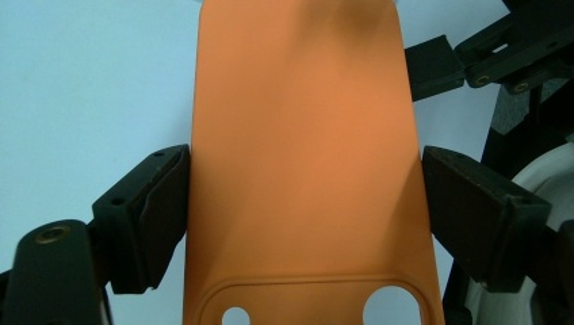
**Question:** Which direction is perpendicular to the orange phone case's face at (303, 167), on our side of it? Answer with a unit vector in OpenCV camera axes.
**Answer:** x=0.04, y=-0.24, z=-0.97

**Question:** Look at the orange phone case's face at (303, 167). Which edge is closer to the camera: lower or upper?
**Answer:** The lower edge.

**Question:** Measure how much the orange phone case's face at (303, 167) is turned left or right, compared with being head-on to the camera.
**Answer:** Right by 5 degrees.

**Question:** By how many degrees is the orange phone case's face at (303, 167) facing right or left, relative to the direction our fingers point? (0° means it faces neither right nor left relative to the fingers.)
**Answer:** Right by 2 degrees.

